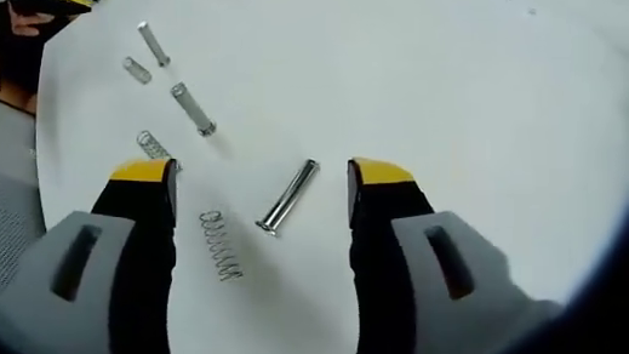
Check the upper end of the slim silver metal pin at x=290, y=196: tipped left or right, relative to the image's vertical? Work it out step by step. Ends: upper x=313, y=160; lower x=264, y=230
Result: Right.
